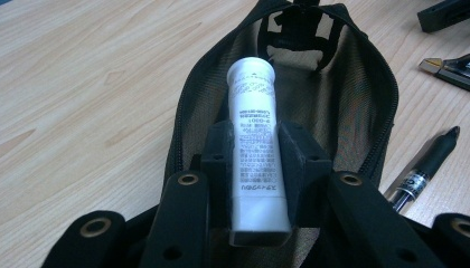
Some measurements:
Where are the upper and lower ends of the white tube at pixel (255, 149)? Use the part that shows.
(248, 57) and (262, 245)
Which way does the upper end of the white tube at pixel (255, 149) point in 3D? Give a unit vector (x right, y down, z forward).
x=-0.03, y=-0.90, z=0.44
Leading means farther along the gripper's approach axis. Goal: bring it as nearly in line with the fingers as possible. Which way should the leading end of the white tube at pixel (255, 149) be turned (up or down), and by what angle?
Turn it 47° down
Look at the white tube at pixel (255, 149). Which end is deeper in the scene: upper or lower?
The upper end
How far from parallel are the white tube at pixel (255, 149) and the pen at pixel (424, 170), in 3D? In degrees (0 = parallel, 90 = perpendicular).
49°
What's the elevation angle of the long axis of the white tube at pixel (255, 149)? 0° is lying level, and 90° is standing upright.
4°
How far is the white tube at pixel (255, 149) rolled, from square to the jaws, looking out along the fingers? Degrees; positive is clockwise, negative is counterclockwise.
-2
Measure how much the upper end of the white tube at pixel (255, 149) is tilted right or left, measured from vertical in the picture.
4° left
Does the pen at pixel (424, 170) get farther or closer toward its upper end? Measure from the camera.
Farther
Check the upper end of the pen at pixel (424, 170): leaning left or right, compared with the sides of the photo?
Right
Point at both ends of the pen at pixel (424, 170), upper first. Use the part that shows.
(458, 126) and (393, 209)
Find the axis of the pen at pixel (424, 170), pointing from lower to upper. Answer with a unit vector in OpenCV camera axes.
x=0.73, y=-0.62, z=0.28
